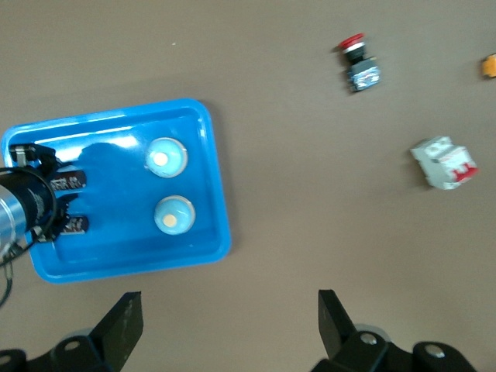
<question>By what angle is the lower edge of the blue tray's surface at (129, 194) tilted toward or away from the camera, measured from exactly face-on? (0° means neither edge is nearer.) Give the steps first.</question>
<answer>Normal (right, down, forward): [-0.01, 0.16, -0.99]
Result: 12 deg away.</answer>
